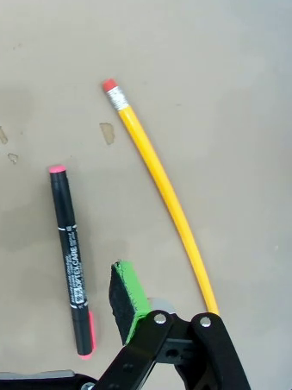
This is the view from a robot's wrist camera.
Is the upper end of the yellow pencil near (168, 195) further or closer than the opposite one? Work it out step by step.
Ends: upper (107, 80); lower (215, 315)
Axis, lower to upper (right, down, forward): (-0.43, -0.82, -0.37)
Result: Closer.

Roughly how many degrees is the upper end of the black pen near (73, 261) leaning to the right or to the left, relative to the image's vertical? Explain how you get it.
Ends: upper (56, 165); lower (86, 358)
Result: 9° to the left.

